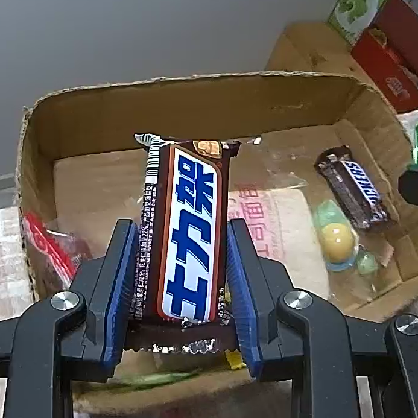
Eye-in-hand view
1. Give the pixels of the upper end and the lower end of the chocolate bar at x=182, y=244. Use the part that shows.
x=184, y=136 and x=180, y=351
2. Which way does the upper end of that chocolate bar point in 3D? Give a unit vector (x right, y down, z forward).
[-0.01, -0.94, 0.33]
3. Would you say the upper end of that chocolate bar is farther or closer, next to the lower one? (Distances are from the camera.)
Farther
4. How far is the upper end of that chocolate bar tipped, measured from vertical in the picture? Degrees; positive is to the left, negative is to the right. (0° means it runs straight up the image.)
-1
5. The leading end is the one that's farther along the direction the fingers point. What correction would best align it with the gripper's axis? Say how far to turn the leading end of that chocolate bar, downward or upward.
Turn it down by 44 degrees
